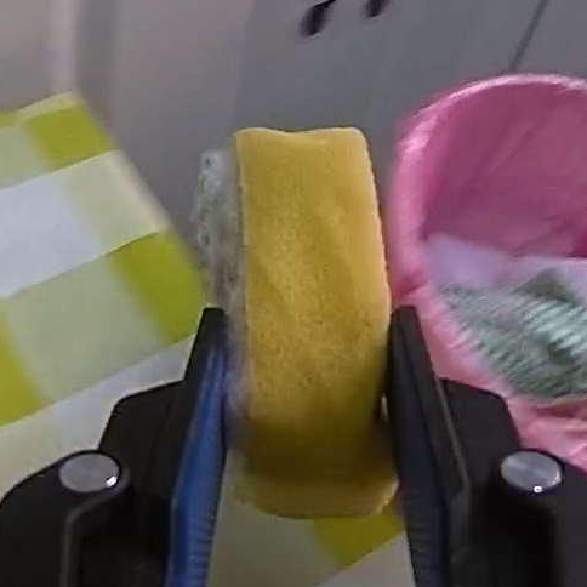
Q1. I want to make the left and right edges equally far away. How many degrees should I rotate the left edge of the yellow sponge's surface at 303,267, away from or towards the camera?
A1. Turn it away from the camera by 4°.

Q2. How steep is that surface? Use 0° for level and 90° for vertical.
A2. 16°.

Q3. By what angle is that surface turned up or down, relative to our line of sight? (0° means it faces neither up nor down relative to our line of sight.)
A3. Up by 24°.

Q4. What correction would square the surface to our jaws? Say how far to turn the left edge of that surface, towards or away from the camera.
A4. Turn it away from the camera by 3°.

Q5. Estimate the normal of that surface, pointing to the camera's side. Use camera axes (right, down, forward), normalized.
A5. (0.05, -0.38, -0.93)

